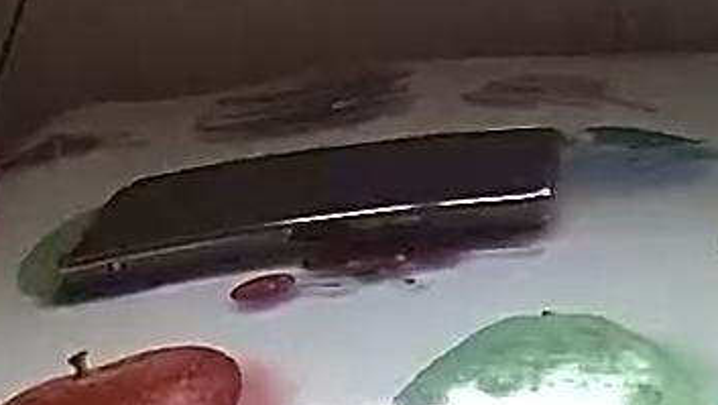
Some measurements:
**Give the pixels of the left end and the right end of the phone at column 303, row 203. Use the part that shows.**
column 51, row 252 and column 559, row 178

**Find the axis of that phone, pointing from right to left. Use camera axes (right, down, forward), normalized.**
(-0.98, 0.06, 0.17)

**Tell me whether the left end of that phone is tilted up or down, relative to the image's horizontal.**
Down.

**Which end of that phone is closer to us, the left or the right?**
The right end.

